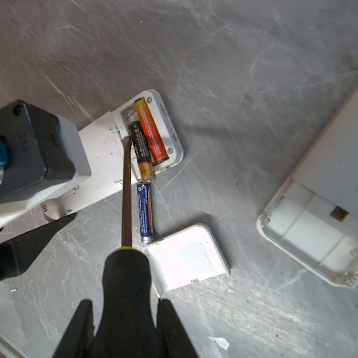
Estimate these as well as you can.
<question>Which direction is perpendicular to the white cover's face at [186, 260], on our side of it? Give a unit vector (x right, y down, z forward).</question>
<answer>x=-0.26, y=0.16, z=-0.95</answer>
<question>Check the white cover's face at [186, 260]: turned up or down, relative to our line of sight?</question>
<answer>down</answer>
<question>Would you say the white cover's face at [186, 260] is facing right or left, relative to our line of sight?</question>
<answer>left</answer>
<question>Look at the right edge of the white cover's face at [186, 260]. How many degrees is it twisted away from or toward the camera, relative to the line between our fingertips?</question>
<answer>28° toward</answer>
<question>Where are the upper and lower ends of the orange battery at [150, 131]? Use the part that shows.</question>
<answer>[139, 100] and [162, 161]</answer>
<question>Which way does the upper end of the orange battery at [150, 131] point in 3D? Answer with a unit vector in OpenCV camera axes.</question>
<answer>x=-0.37, y=-0.93, z=0.03</answer>
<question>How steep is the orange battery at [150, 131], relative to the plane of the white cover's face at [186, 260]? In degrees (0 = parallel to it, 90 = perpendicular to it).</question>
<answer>4°</answer>
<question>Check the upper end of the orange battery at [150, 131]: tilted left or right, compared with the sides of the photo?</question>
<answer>left</answer>
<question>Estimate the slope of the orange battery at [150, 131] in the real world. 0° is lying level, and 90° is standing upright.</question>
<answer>0°</answer>
